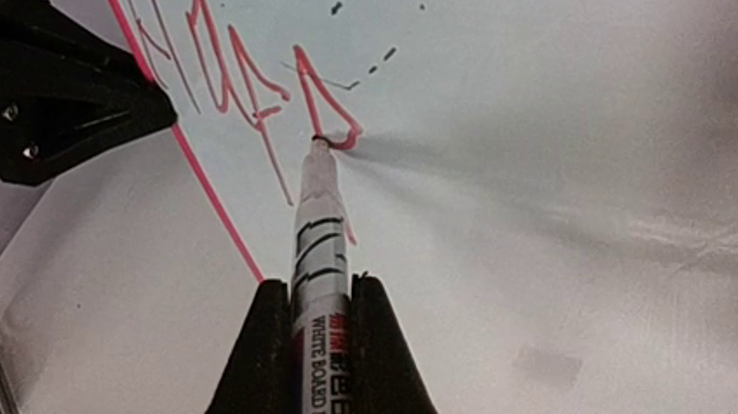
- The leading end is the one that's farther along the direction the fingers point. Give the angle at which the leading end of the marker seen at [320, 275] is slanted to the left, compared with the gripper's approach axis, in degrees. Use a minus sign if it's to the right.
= 0
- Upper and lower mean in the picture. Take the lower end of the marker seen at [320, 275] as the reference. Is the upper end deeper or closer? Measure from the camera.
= Deeper
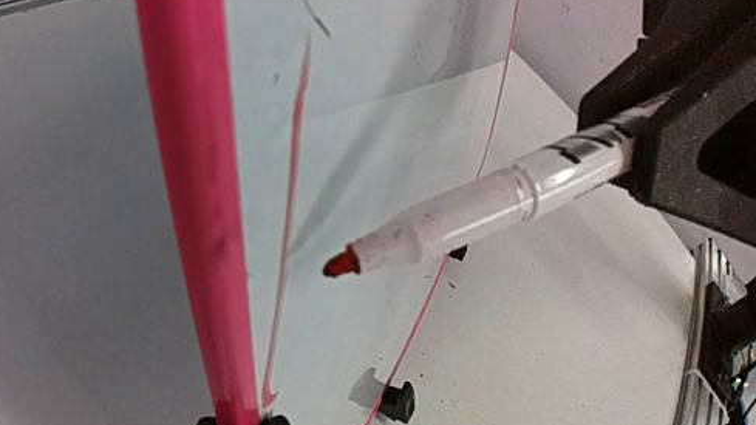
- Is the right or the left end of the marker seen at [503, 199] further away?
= Right
